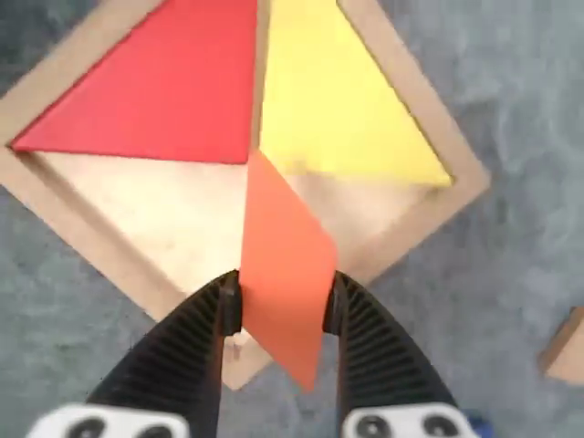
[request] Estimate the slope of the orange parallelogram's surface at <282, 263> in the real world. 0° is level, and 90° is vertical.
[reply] 10 degrees
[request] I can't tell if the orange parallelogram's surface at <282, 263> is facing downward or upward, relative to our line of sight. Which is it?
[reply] down
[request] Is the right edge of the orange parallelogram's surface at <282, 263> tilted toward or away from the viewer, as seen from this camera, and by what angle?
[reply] 2 degrees toward
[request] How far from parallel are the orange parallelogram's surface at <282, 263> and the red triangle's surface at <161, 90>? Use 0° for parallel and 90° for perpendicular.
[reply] 9 degrees
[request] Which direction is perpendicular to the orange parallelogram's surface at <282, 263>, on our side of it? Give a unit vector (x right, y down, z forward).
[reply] x=-0.01, y=0.31, z=-0.95
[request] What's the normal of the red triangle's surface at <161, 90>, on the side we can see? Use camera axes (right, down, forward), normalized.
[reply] x=0.14, y=0.24, z=-0.96
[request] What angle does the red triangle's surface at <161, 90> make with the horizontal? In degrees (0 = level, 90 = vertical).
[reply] 2 degrees
